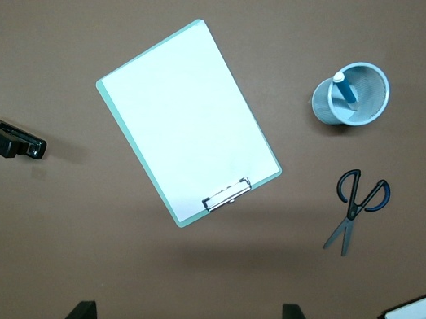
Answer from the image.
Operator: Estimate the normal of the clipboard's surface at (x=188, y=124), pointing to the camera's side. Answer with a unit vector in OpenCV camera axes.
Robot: [-0.05, 0.04, -1.00]
